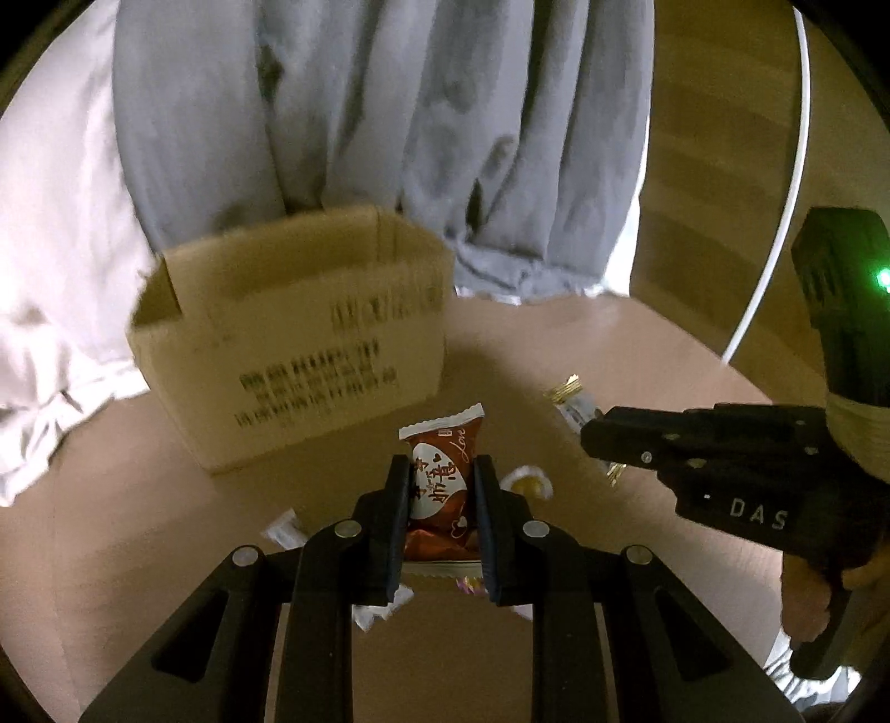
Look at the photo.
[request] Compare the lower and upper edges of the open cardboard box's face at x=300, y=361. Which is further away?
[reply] lower
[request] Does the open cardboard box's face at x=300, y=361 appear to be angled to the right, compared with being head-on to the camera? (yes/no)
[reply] yes
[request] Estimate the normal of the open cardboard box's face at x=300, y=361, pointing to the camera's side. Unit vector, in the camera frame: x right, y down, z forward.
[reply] [0.50, 0.62, -0.61]
